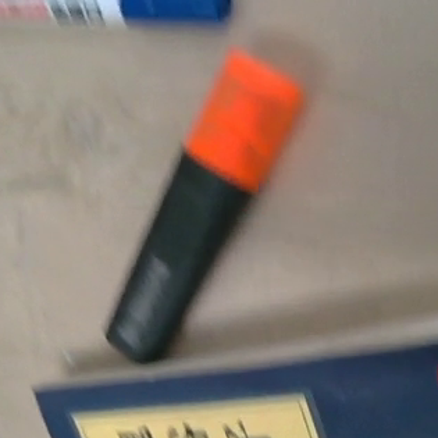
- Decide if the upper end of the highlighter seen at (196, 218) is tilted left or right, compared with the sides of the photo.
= right
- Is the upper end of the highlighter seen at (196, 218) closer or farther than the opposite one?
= closer
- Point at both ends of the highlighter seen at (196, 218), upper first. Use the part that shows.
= (276, 67) and (124, 357)
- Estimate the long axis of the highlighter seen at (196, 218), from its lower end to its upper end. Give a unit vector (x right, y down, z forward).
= (0.47, -0.85, -0.23)
